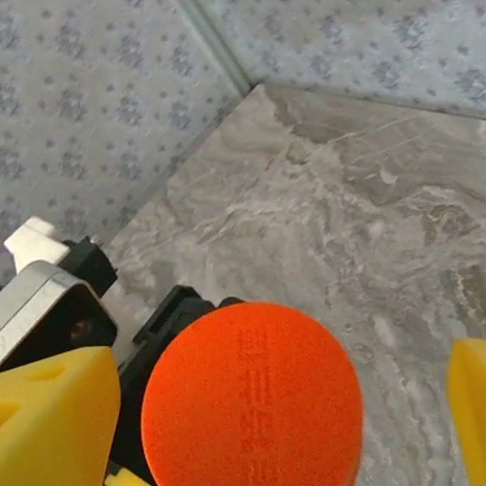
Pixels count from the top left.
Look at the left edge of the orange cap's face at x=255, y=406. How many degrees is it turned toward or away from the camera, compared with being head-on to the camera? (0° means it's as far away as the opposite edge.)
4 degrees away.
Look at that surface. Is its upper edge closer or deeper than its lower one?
Deeper.
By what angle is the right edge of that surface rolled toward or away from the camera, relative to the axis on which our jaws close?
1 degree toward.
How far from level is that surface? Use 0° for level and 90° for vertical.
27 degrees.
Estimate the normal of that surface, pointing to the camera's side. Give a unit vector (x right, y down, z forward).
[-0.08, -0.55, -0.83]
